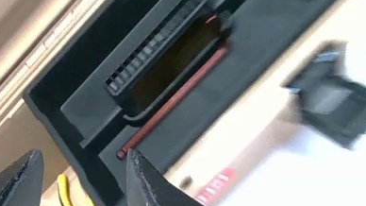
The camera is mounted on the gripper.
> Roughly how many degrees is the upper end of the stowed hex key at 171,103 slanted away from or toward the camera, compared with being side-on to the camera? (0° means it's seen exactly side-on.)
away by 4 degrees
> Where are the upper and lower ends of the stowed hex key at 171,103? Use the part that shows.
227,46 and 118,157
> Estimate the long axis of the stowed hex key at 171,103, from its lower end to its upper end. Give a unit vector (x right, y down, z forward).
(0.70, -0.71, 0.08)
